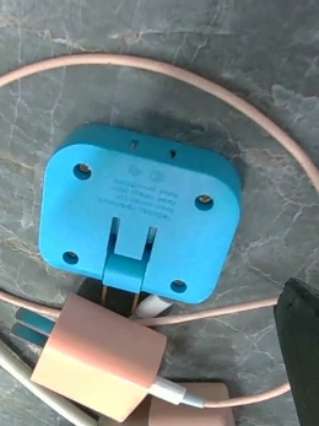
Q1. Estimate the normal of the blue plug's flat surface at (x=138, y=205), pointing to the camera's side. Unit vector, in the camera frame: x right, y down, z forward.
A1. [-0.14, 0.52, -0.84]

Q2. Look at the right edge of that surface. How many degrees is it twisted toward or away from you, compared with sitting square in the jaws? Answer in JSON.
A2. {"direction": "toward", "degrees": 11}

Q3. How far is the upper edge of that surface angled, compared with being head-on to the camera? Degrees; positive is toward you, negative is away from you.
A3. 31

